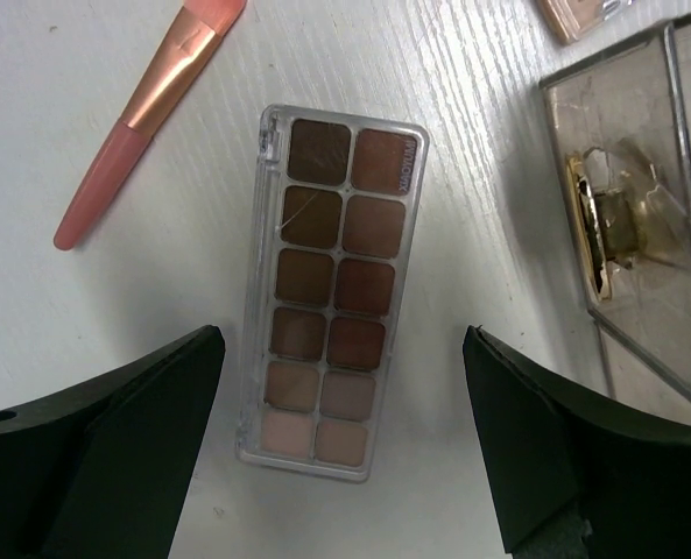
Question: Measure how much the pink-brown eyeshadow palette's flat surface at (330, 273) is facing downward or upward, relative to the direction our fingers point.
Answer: 36° up

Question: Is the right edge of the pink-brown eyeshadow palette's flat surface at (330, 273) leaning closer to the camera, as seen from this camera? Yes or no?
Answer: Yes

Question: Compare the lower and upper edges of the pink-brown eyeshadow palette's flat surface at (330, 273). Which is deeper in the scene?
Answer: Lower

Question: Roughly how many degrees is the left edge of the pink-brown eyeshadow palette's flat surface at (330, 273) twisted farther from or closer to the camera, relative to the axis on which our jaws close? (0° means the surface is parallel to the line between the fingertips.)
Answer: 5° farther

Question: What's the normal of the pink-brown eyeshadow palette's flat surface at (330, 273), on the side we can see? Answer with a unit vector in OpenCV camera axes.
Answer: x=-0.12, y=0.25, z=-0.96

